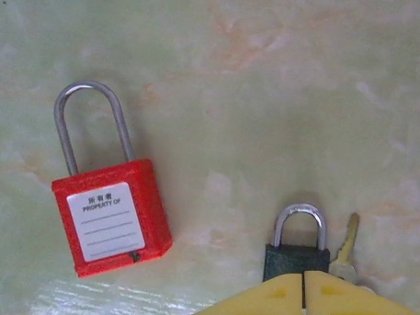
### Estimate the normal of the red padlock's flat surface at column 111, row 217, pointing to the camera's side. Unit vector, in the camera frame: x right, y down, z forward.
x=-0.15, y=0.06, z=-0.99

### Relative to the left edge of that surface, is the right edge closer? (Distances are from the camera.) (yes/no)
Yes

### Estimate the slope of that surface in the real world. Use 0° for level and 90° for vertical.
1°

